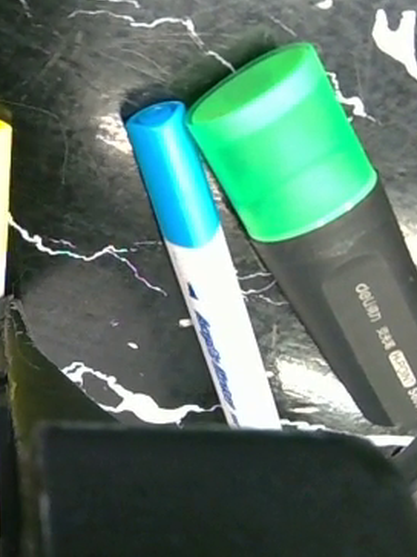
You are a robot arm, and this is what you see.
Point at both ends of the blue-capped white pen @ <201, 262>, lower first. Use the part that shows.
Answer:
<257, 431> and <149, 106>
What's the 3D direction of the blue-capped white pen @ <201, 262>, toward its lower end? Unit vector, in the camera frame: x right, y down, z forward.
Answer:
x=0.23, y=0.76, z=0.61
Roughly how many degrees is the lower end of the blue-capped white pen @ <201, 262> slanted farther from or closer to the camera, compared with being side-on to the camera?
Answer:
39 degrees farther.
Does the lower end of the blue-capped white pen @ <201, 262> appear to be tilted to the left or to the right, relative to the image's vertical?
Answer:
Right.
